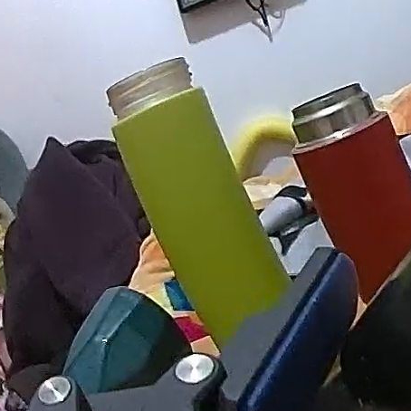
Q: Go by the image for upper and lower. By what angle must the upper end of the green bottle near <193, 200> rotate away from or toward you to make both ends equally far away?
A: turn it 8 degrees away from me
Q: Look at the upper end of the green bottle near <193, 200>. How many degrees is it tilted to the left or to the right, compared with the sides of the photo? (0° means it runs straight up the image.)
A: 23 degrees left
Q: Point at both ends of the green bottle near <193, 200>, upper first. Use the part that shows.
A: <147, 68> and <254, 326>
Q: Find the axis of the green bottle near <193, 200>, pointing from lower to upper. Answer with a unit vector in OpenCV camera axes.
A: (-0.40, -0.91, -0.14)
